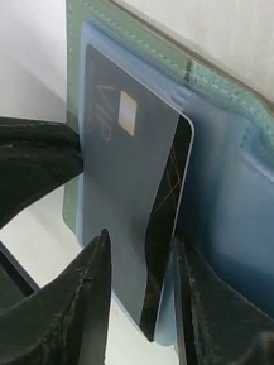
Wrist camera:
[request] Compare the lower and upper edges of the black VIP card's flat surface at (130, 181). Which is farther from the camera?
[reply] Lower
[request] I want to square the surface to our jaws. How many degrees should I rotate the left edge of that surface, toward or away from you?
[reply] Turn it toward me by 53°
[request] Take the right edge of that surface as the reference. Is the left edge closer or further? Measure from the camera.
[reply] Further
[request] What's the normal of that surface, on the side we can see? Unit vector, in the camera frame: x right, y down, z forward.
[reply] (-0.83, 0.25, -0.50)
